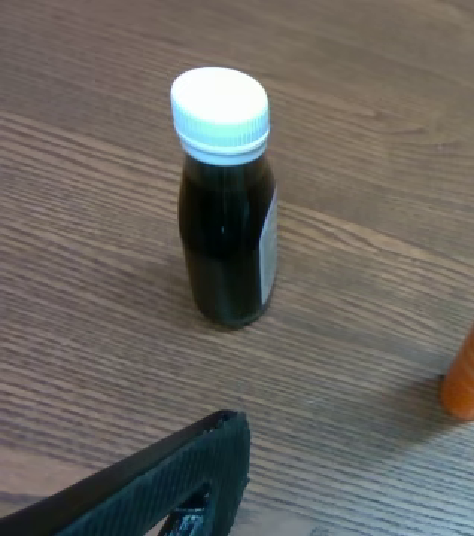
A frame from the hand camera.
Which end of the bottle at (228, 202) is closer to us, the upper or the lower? Upper
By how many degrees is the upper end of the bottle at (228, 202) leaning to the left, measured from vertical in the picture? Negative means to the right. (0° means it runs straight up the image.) 3
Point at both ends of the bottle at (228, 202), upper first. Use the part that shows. (221, 68) and (235, 327)
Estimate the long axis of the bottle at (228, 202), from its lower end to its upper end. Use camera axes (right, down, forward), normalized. x=-0.03, y=-0.75, z=-0.67
